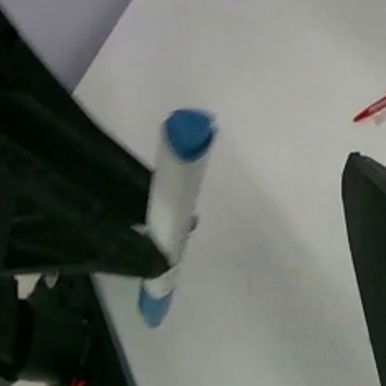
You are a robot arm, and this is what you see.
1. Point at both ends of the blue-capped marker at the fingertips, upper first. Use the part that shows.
(189, 108) and (156, 327)
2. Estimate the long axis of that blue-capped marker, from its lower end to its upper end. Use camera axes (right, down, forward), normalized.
(0.10, -0.53, -0.84)
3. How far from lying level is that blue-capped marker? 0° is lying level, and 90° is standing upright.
35°.
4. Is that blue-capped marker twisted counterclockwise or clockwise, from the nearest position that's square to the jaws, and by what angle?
CW by 7°.
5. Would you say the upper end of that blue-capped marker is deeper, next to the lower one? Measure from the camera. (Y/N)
N
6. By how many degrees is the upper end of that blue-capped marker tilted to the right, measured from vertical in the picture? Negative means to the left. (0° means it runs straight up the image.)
8
